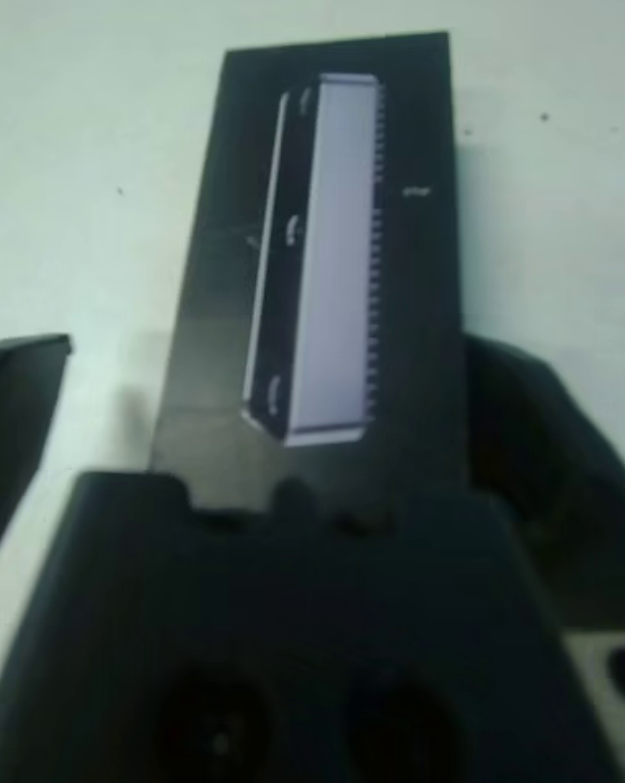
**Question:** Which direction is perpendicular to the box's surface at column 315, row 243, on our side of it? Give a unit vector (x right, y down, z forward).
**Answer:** x=-0.02, y=-0.33, z=-0.94

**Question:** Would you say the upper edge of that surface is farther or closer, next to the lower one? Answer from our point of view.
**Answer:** Farther

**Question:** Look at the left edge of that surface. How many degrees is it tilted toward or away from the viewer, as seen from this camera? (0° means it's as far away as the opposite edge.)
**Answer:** Away from the viewer by 2°

